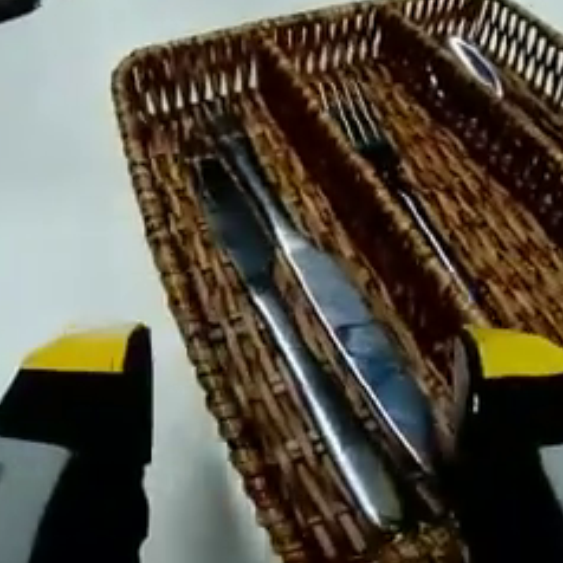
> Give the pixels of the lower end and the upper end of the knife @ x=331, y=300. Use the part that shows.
x=447, y=464 and x=220, y=129
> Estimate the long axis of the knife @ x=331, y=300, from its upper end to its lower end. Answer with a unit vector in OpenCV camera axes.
[0.44, 0.74, -0.50]
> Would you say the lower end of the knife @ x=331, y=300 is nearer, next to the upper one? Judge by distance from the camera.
yes
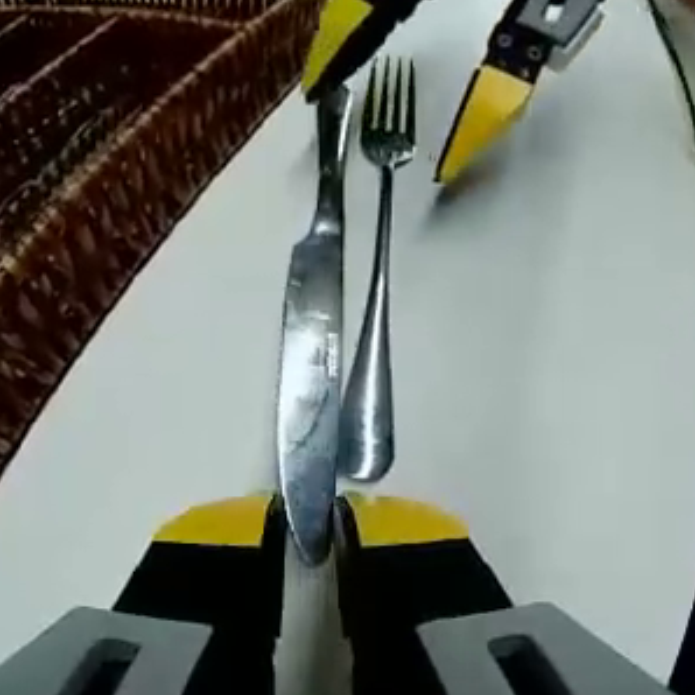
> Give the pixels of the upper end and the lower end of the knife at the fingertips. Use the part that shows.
x=334, y=84 and x=293, y=562
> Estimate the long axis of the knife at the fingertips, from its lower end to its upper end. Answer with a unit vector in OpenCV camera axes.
[0.04, -0.88, 0.47]
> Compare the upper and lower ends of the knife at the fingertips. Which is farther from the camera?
the upper end
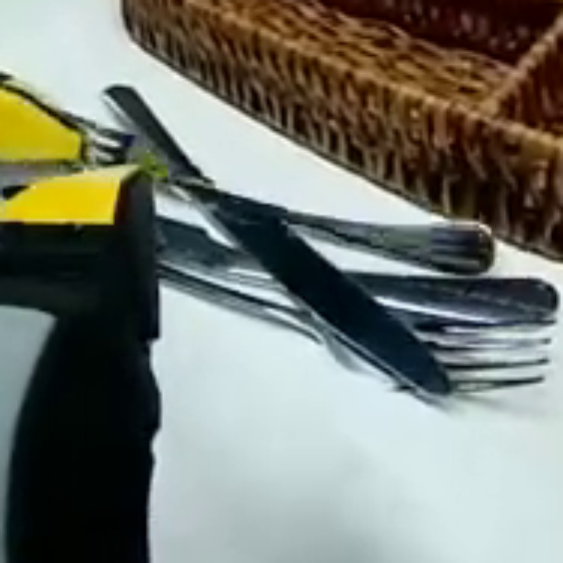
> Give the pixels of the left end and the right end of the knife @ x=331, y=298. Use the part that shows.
x=219, y=194 and x=451, y=392
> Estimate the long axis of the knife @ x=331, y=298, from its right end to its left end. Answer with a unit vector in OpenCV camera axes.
[-0.56, -0.56, 0.61]
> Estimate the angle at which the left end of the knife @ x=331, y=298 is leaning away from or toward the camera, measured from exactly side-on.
36 deg away from the camera
